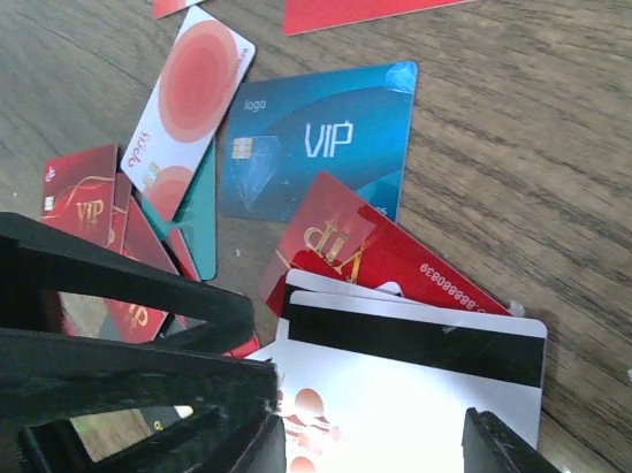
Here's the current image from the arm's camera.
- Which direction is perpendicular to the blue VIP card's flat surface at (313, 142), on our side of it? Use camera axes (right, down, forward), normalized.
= [-0.63, -0.10, -0.77]
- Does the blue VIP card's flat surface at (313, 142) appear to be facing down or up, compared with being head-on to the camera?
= Up.
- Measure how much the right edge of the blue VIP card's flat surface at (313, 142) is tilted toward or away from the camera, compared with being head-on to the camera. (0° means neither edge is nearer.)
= Toward the camera by 41 deg.
